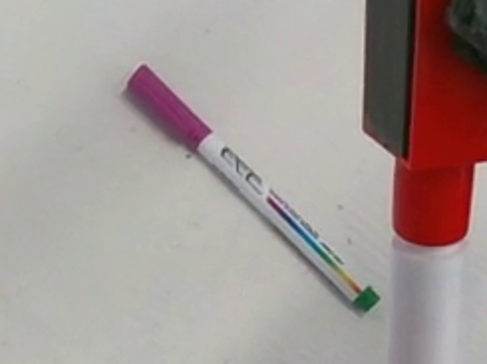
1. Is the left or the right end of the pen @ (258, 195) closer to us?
right
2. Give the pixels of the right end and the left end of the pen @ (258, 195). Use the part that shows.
(373, 306) and (133, 73)
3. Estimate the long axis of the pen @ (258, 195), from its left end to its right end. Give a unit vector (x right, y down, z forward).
[0.71, 0.68, -0.18]
